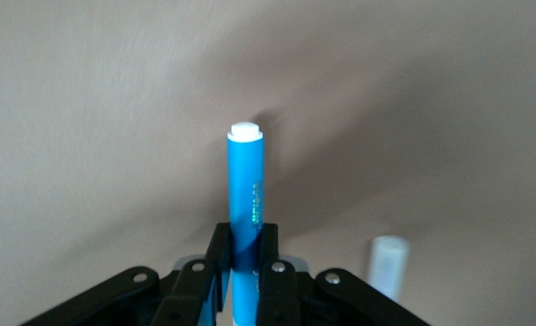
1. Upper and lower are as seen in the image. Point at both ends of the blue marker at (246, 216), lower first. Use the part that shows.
(244, 325) and (247, 122)
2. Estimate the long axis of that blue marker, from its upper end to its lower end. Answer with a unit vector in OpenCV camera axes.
[-0.03, 0.92, 0.38]
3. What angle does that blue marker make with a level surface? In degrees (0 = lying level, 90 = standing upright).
4°
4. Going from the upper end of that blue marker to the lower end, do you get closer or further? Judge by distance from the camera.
further
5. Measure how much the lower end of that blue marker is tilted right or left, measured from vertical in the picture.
left by 1°
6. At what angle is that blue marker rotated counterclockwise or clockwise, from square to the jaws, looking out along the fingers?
clockwise by 2°
